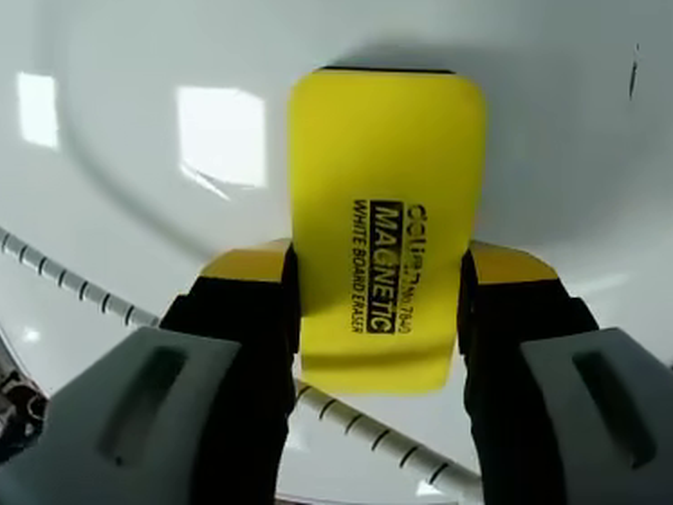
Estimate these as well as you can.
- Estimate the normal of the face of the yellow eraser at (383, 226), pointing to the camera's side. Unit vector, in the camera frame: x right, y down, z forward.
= x=-0.14, y=0.43, z=-0.89
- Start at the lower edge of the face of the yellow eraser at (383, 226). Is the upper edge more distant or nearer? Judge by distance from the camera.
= nearer
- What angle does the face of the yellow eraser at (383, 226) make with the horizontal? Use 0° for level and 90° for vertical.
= 6 deg
